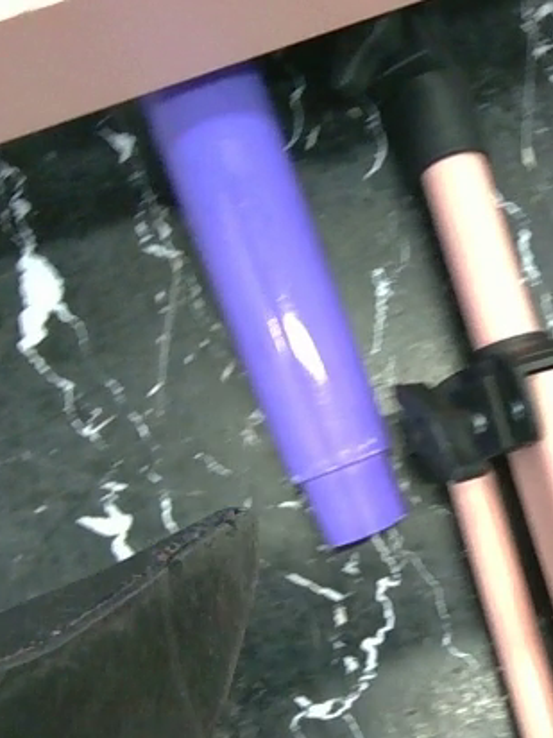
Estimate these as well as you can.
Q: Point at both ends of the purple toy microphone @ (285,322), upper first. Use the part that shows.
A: (192,78) and (368,537)
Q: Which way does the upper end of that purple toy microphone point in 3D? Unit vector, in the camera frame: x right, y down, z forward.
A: (-0.34, -0.93, 0.13)
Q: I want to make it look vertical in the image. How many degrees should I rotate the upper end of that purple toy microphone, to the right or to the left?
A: turn it right by 21°
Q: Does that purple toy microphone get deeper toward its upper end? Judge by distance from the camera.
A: yep
